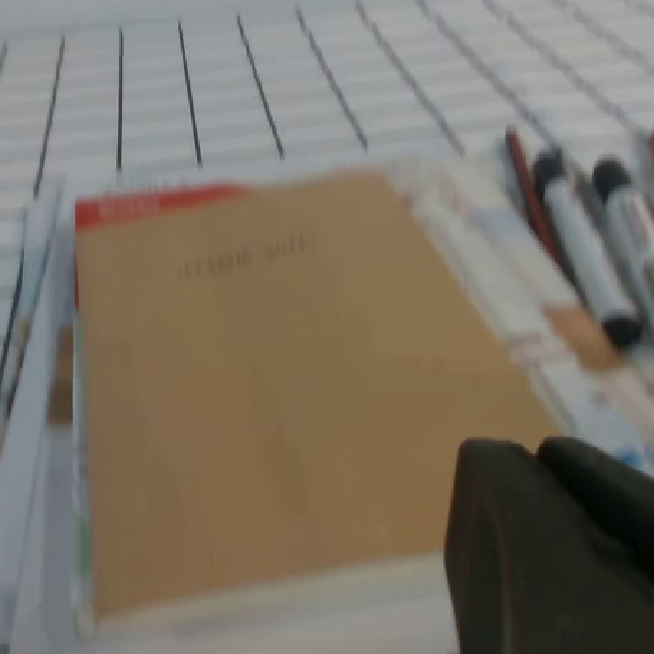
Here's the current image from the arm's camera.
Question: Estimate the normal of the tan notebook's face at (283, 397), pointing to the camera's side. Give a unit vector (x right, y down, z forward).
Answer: (-0.05, -0.78, -0.63)

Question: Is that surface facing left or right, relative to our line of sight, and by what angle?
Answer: 6° left.

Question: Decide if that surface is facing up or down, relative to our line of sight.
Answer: Up.

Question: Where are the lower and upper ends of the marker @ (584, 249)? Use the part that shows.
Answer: (630, 345) and (539, 155)

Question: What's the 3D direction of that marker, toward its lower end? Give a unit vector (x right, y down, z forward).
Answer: (0.01, 0.59, -0.80)

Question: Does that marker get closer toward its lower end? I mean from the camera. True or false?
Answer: True.

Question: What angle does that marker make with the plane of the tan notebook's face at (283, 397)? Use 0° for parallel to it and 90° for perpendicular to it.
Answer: 2°.

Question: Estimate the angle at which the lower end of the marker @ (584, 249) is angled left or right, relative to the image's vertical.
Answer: 26° right.

